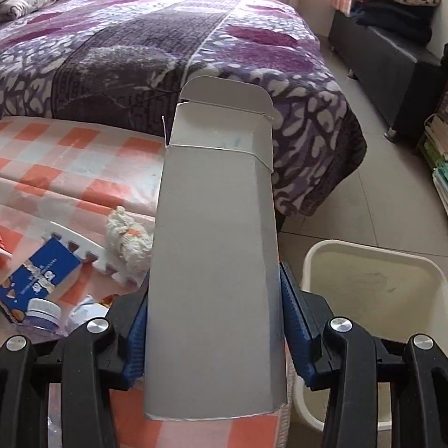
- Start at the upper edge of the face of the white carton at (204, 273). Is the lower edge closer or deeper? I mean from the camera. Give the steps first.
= Normal (right, down, forward): x=0.10, y=-0.48, z=-0.87
Result: closer
